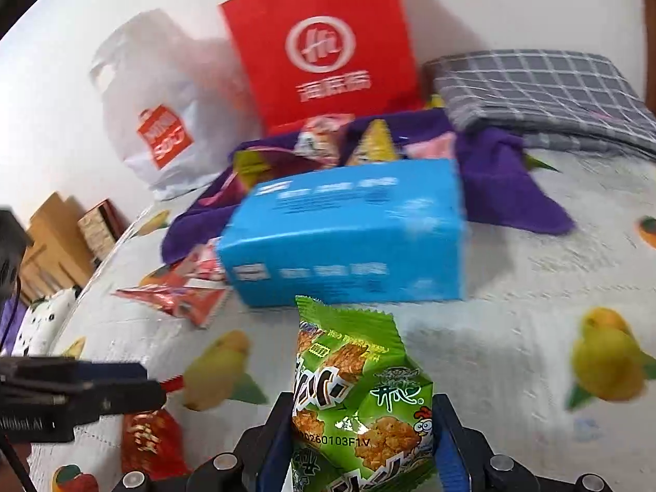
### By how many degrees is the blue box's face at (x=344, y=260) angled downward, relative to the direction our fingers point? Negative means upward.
33

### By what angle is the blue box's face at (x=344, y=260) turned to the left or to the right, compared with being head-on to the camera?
To the left by 15°

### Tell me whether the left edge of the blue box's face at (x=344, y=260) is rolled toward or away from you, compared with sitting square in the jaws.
Away from me

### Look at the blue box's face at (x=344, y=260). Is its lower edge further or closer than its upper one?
Further

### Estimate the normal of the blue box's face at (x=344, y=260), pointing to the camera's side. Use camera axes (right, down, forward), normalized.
(-0.24, 0.57, -0.79)

